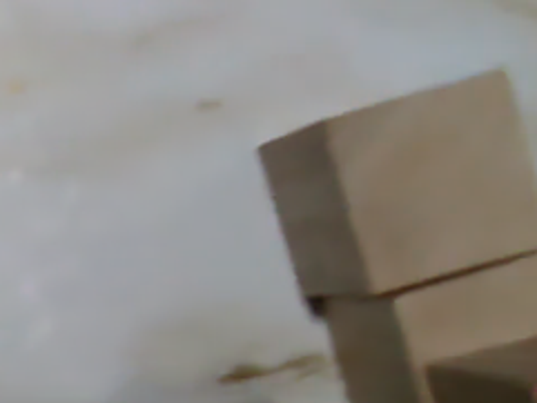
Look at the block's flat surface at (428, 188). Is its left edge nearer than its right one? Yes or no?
Yes
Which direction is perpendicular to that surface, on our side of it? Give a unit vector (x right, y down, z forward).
(0.33, -0.10, -0.94)
